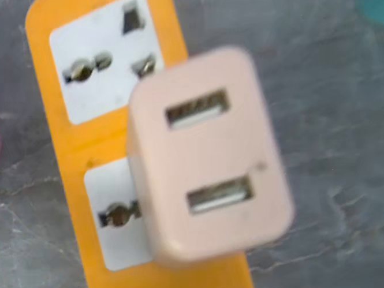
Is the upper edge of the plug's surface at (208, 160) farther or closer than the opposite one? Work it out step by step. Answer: Normal (right, down, forward): [0.10, -0.29, -0.95]
Result: Farther
